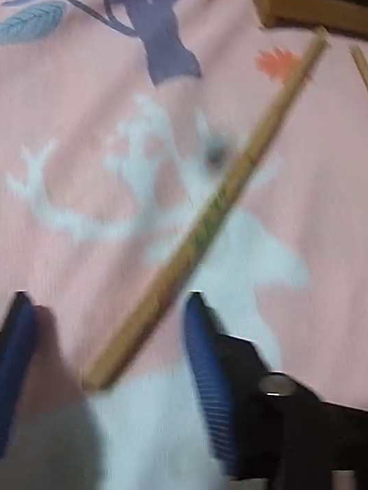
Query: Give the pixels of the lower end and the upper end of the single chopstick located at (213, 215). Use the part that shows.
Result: (88, 392) and (323, 29)
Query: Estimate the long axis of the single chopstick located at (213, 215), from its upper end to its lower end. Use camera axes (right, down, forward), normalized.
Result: x=-0.50, y=0.73, z=-0.46
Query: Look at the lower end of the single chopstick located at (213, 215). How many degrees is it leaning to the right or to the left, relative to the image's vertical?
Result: 33 degrees left.
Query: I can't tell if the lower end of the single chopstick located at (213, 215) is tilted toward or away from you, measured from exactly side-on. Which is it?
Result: Toward.
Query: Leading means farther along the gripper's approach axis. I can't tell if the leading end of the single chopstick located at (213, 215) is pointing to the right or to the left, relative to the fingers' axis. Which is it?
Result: Right.
